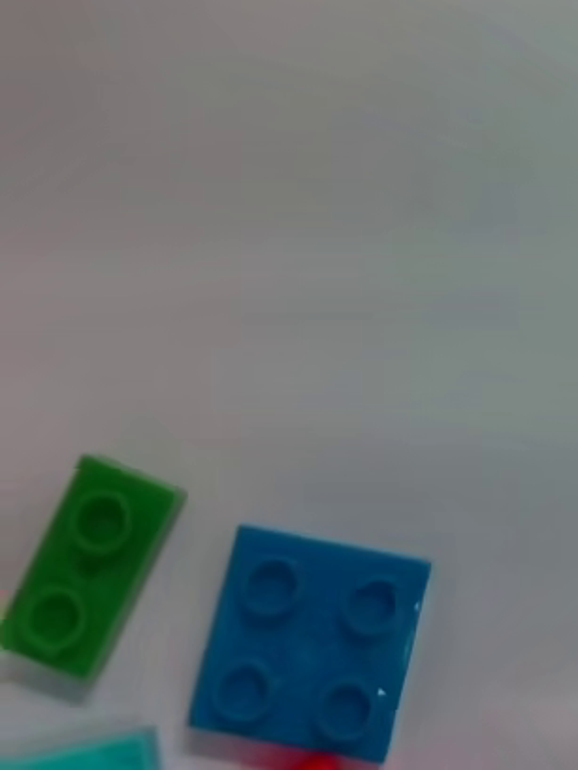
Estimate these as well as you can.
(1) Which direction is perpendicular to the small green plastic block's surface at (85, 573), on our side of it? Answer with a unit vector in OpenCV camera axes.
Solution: [-0.06, -0.13, -0.99]
